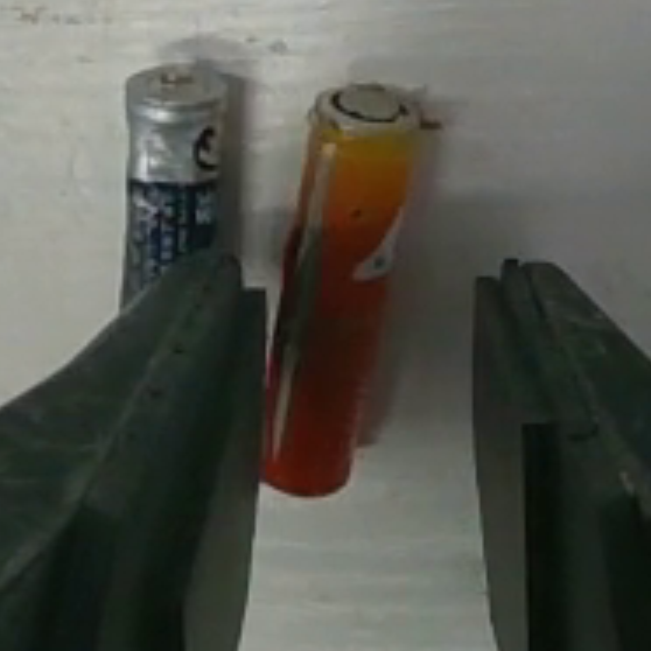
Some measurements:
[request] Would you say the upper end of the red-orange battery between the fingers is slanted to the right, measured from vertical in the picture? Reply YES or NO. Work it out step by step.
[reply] Ends: upper (364,82); lower (304,496)
Result: YES
